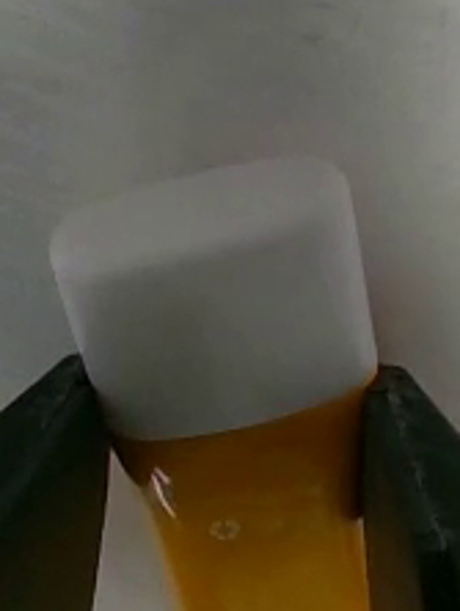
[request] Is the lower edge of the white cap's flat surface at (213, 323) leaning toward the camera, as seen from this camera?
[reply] Nope.
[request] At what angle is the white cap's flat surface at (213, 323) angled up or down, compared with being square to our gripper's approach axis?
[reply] Up by 24 degrees.
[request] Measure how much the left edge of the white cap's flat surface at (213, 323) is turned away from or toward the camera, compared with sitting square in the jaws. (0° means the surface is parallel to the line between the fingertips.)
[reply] Toward the camera by 6 degrees.
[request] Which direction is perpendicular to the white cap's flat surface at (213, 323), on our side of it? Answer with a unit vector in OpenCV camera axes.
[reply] [0.05, 0.48, -0.87]
